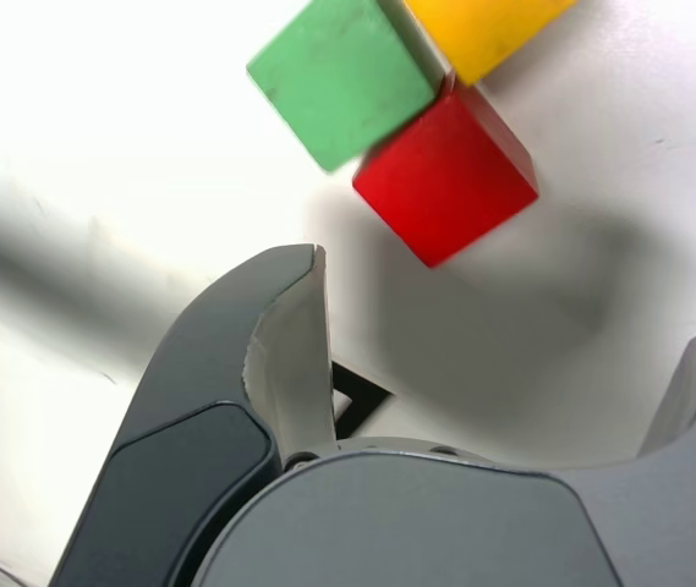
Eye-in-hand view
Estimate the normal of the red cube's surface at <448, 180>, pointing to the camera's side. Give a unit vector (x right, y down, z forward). x=-0.20, y=0.53, z=-0.82
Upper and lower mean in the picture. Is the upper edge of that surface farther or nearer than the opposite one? Nearer.
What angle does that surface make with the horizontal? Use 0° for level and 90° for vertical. 2 degrees.
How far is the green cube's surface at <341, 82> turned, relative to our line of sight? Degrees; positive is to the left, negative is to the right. 12
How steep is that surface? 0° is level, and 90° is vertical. 1 degree.
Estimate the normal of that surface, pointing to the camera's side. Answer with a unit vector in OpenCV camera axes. x=-0.20, y=0.54, z=-0.82
